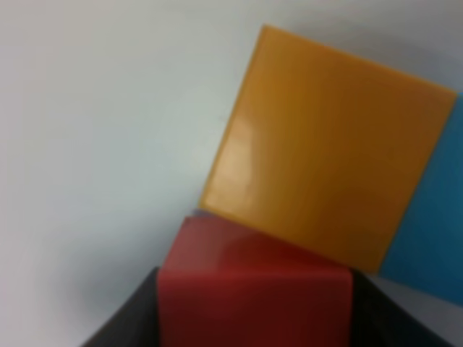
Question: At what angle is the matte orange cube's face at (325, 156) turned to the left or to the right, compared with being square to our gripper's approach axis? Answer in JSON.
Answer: {"direction": "left", "degrees": 10}

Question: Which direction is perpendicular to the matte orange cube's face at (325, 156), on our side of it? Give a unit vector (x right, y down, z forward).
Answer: x=-0.14, y=0.11, z=-0.98

